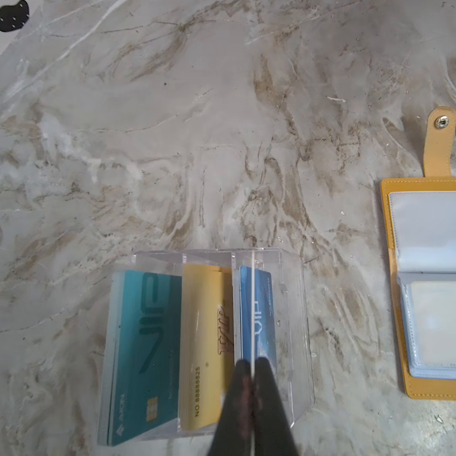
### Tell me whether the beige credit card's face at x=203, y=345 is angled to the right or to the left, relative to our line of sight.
To the right.

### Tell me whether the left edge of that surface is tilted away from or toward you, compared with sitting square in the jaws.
Toward me.

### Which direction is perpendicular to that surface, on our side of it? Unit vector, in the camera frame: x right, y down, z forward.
(0.55, -0.23, -0.80)

